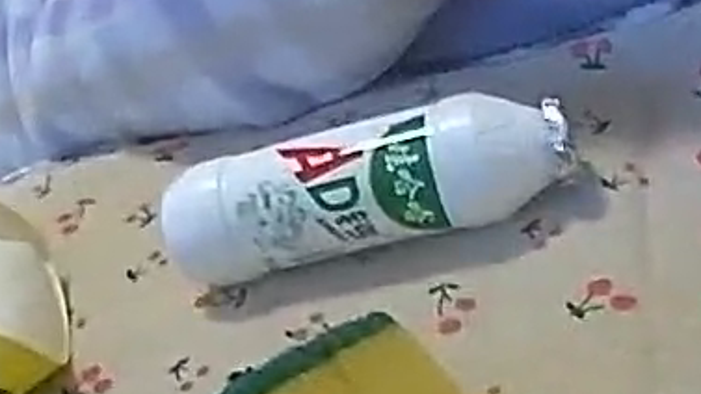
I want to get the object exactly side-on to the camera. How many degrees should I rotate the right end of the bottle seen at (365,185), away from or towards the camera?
turn it away from the camera by 12°

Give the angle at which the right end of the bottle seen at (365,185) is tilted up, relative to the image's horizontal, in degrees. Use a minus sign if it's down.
14

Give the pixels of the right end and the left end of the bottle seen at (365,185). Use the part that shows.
(571,139) and (162,241)

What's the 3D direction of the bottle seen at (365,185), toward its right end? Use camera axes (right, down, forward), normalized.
x=0.95, y=-0.24, z=-0.21

